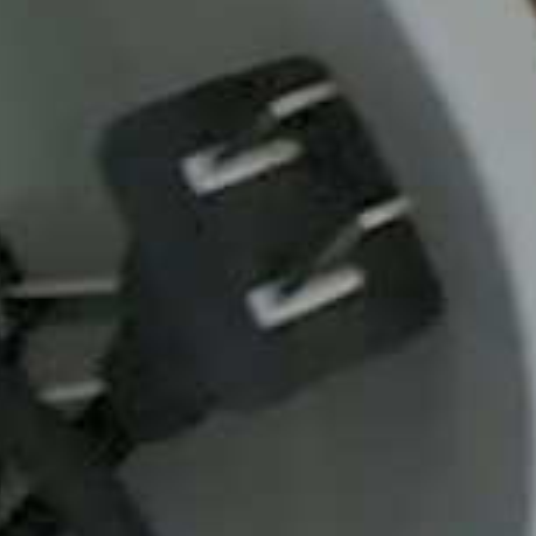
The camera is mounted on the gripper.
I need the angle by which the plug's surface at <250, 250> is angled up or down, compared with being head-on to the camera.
7° up
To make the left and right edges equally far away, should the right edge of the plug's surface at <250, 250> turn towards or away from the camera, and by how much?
turn it 6° away from the camera
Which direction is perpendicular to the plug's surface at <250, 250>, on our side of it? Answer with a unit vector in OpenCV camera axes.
(-0.10, -0.11, -0.99)
